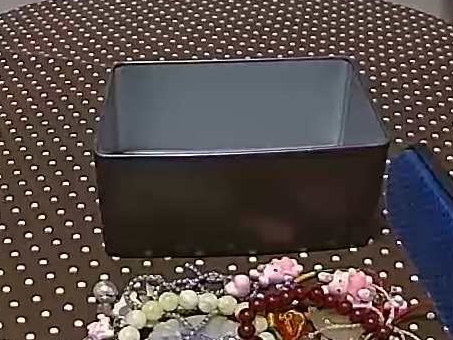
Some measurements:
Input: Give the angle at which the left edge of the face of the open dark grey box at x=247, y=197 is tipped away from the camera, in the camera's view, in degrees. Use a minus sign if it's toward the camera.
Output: -7
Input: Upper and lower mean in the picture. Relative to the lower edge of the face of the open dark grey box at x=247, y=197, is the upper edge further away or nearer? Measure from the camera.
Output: Nearer.
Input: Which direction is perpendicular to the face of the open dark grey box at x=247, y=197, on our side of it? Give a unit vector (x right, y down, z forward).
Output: x=0.07, y=0.61, z=-0.79
